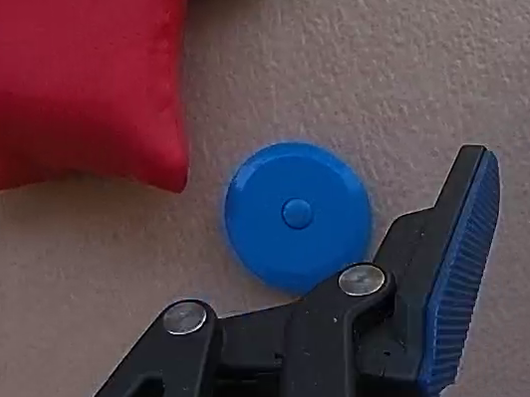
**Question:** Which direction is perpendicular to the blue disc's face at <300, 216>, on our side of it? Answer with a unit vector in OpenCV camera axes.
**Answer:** (-0.13, -0.21, -0.97)

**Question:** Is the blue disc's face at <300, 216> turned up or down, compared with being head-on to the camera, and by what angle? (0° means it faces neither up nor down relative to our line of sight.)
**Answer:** up by 11°

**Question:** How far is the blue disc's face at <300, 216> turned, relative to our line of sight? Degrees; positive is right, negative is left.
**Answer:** -4

